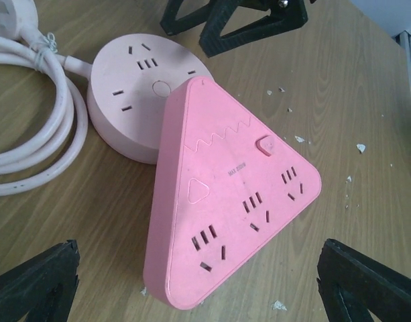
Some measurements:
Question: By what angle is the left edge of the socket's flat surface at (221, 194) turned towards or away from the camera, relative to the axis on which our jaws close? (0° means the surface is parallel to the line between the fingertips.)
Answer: Towards by 32°.

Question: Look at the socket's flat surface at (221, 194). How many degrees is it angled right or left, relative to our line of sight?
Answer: Right by 37°.

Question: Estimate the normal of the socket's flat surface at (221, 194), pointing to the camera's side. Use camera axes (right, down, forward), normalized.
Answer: (0.55, -0.20, -0.81)

